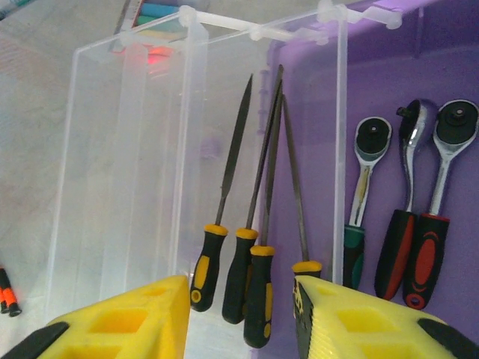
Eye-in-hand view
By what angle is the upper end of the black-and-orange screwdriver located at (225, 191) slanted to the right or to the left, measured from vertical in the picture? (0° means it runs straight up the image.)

13° right

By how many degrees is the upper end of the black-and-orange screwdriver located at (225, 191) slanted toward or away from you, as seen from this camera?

5° away

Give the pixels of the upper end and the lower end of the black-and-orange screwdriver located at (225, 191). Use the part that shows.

(251, 75) and (198, 311)

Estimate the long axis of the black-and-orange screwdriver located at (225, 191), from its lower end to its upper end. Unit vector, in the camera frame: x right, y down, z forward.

(0.22, -0.97, 0.12)

